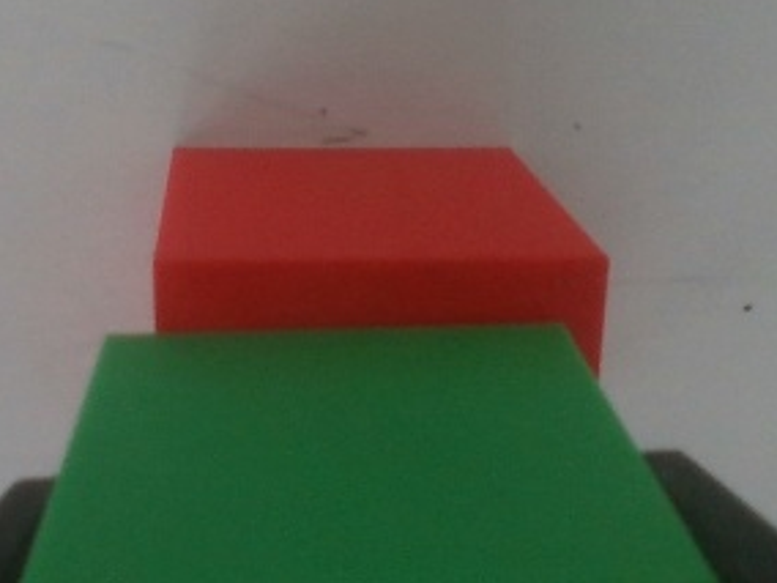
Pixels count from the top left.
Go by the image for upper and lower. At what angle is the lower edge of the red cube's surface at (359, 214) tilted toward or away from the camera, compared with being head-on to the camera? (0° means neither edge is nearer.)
toward the camera by 71 degrees

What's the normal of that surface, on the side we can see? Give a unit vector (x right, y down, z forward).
[0.07, -0.93, -0.37]

